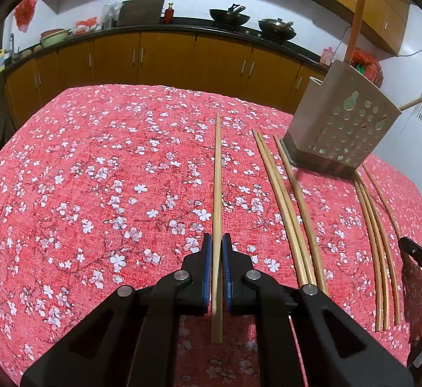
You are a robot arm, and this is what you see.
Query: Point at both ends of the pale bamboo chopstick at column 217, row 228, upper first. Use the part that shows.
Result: column 218, row 111 and column 216, row 343
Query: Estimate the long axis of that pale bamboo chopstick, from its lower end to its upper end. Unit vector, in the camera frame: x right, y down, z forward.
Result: [0.03, -0.75, 0.66]
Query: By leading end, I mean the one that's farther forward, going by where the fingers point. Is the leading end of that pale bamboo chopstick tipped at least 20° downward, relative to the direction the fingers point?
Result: No
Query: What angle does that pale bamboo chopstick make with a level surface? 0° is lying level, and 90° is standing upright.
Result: 2°
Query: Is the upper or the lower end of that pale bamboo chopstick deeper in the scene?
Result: Upper
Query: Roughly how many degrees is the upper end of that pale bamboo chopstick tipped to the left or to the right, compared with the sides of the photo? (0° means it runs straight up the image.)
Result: 0°
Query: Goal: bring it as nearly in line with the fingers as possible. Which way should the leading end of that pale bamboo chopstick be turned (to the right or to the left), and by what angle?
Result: Turn it left by 1°
